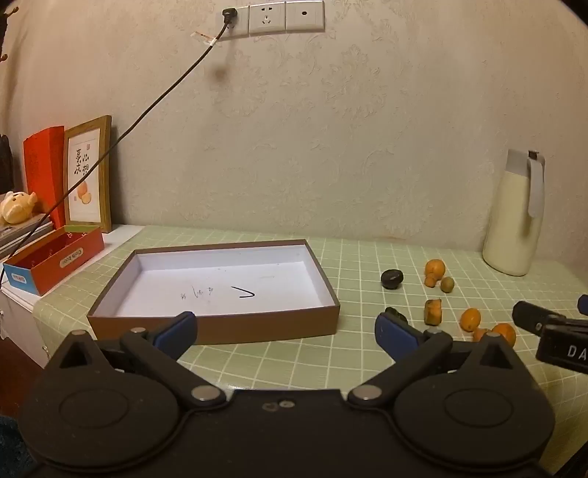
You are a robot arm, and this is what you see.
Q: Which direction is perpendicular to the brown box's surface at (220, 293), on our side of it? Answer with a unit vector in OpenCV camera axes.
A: [0.01, -0.92, -0.39]
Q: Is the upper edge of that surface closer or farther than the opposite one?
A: Farther.
